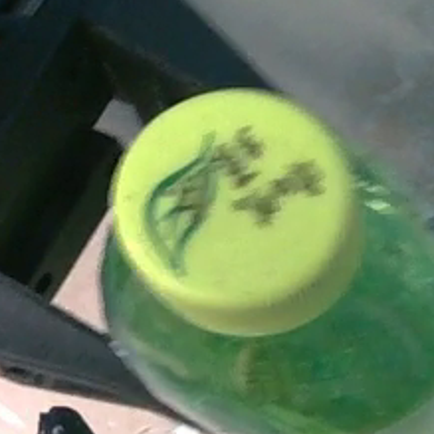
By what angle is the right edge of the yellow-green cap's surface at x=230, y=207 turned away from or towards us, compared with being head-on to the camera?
towards by 7 degrees
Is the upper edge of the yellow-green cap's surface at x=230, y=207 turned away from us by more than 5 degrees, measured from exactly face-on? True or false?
true
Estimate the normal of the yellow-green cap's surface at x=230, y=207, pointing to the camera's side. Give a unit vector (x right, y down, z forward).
(-0.14, -0.25, -0.96)
